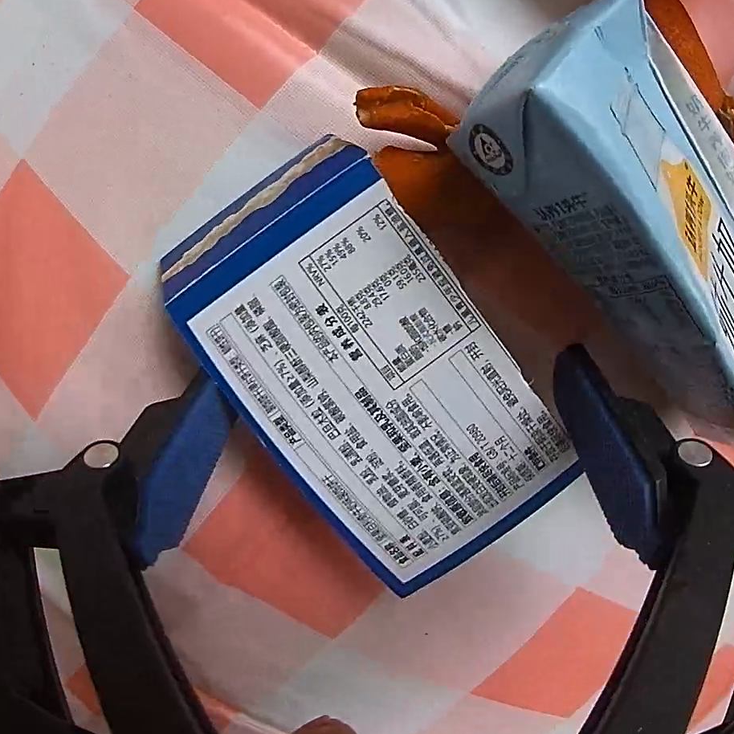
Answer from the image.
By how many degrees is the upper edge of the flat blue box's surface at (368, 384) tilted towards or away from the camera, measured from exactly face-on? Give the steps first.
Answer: Normal (right, down, forward): (0.03, 0.18, -0.98)
Result: towards by 12 degrees
